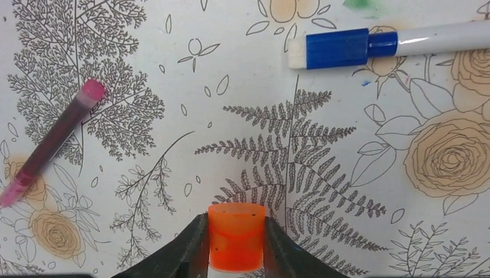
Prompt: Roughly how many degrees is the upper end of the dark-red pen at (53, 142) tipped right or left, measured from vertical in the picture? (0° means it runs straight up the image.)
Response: Right by 38 degrees.

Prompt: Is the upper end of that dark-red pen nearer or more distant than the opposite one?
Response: Nearer.

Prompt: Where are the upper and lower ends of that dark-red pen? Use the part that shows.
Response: (99, 82) and (1, 207)

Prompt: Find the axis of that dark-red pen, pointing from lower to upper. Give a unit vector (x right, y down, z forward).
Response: (0.74, -0.59, -0.32)

